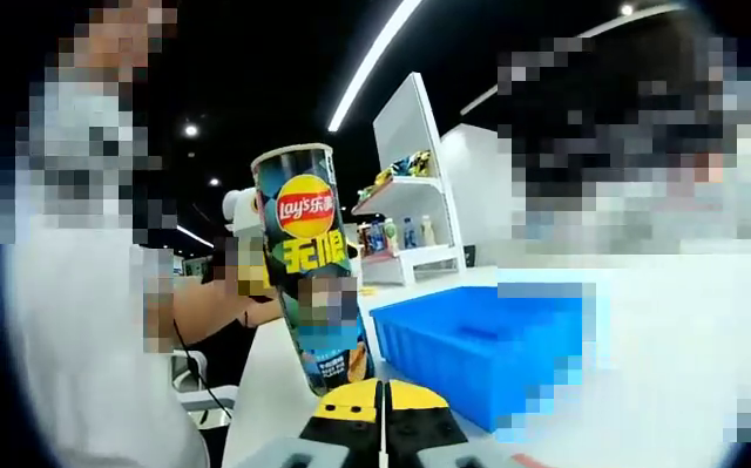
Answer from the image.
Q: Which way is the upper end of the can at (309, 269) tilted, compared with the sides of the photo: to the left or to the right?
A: to the left
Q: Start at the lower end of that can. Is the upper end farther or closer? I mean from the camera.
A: closer
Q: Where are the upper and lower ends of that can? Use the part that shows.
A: (292, 145) and (339, 390)
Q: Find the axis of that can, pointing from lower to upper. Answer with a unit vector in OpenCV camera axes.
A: [-0.13, -0.99, -0.09]
